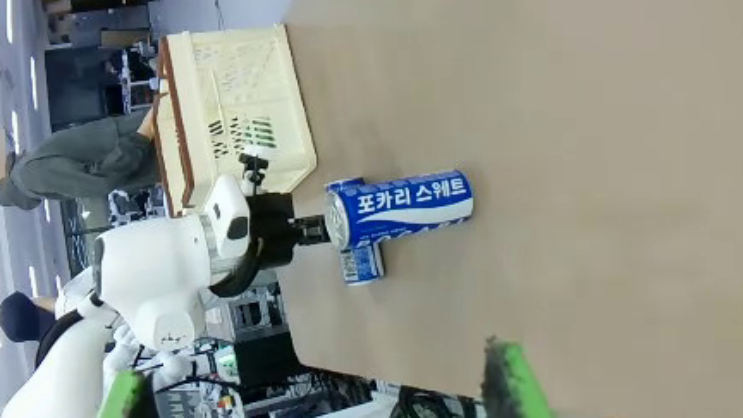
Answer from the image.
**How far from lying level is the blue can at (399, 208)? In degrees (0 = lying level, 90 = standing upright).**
81°

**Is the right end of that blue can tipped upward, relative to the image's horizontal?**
Yes

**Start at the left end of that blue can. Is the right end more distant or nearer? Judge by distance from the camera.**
More distant

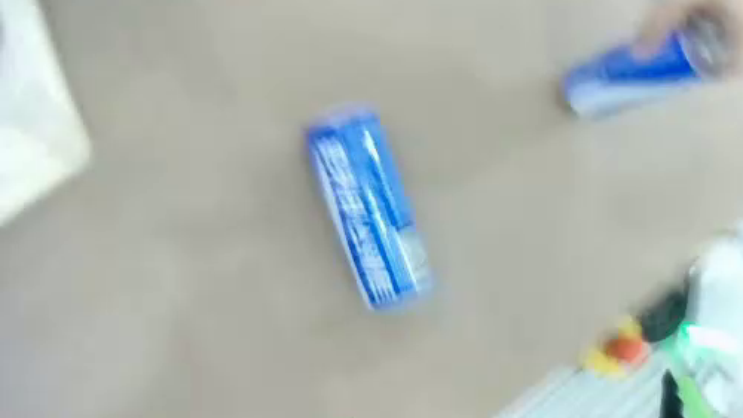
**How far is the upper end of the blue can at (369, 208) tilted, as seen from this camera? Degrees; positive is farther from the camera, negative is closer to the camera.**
-2

